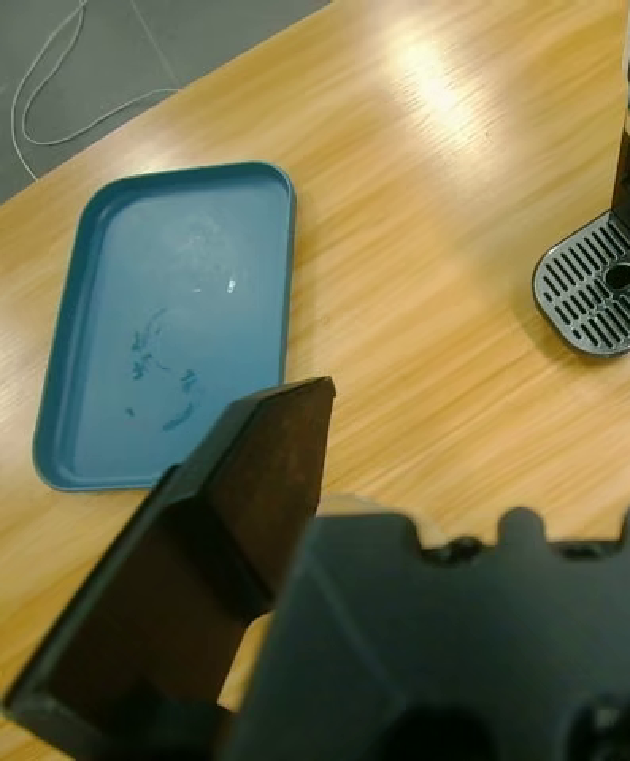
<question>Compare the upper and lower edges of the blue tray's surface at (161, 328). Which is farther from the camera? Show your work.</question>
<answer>Normal (right, down, forward): x=-0.45, y=-0.29, z=-0.85
Result: upper</answer>
